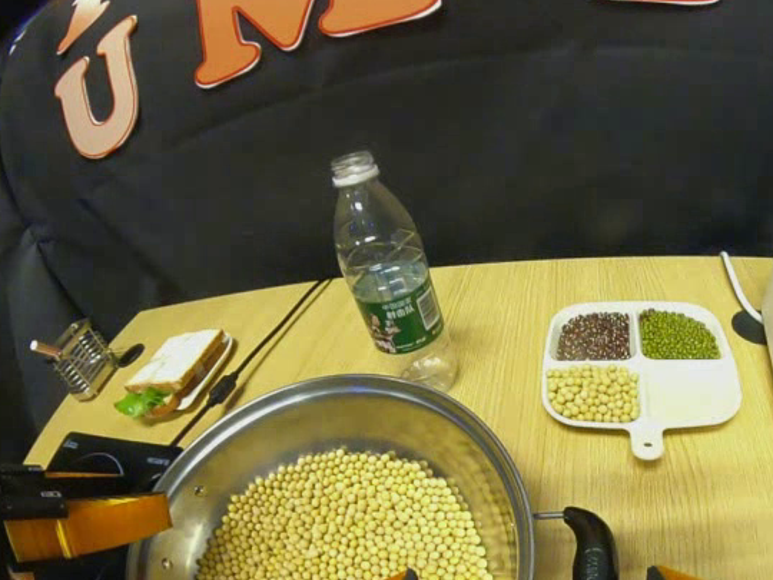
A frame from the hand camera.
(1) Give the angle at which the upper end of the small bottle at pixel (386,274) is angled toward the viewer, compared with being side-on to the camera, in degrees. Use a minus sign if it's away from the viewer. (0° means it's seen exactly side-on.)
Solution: 18
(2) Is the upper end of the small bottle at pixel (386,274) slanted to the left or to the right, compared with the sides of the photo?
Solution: to the left
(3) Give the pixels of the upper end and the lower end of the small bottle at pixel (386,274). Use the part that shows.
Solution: (344,155) and (434,393)
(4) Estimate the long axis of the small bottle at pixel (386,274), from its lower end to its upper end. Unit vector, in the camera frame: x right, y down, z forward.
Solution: [-0.32, -0.89, -0.32]
